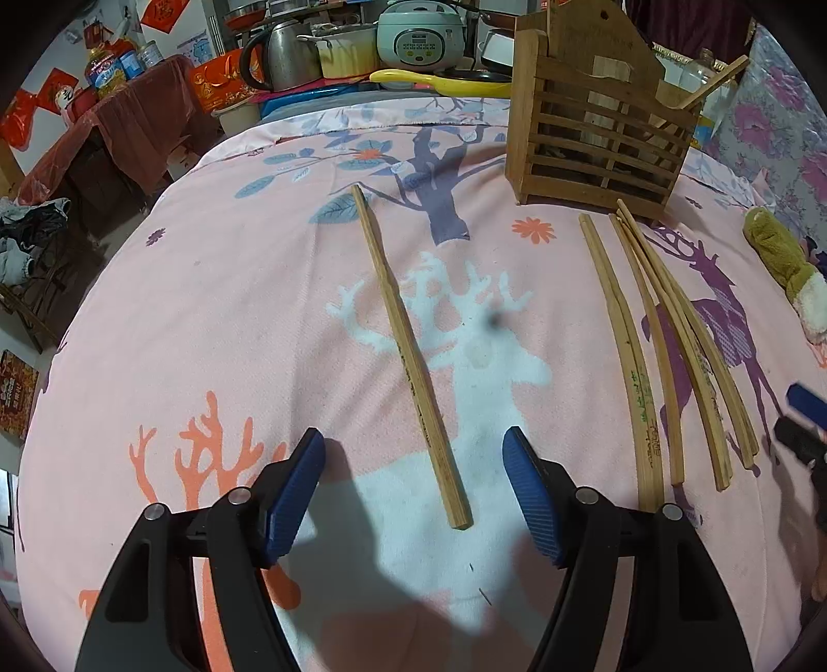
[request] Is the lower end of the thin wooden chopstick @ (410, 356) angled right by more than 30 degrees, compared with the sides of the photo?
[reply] no
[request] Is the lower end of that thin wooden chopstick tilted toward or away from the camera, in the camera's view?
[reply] toward
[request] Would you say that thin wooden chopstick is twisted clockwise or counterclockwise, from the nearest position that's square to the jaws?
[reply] counterclockwise
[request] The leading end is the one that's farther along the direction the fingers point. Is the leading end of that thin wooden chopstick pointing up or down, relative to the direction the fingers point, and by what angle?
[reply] up by 44 degrees
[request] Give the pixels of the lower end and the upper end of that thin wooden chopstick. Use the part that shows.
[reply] (464, 529) and (357, 184)
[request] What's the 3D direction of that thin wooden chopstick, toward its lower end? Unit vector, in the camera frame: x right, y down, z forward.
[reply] [0.26, 0.80, -0.54]
